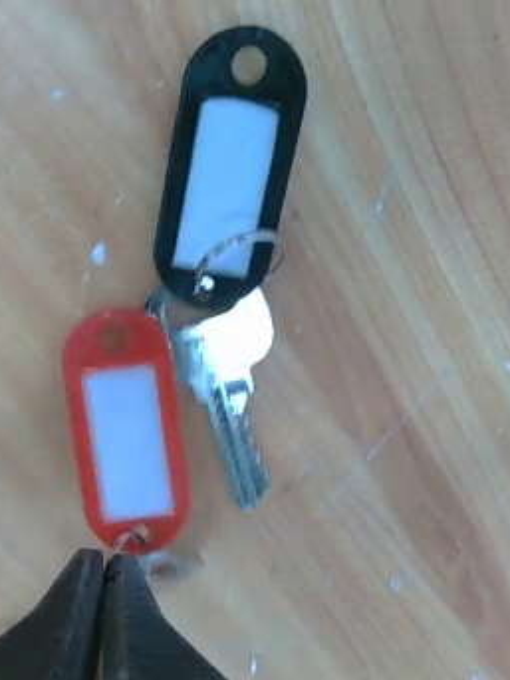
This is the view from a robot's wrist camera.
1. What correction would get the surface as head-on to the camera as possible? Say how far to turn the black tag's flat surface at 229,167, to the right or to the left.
Turn it 8 deg left
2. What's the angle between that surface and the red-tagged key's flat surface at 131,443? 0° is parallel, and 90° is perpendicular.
2 deg
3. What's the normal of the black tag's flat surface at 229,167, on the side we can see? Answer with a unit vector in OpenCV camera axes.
(0.17, 0.22, -0.96)
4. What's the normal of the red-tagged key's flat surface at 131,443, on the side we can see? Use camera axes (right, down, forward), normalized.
(0.16, 0.19, -0.97)
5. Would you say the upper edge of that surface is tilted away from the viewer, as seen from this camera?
No
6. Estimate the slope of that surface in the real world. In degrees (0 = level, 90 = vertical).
6 deg
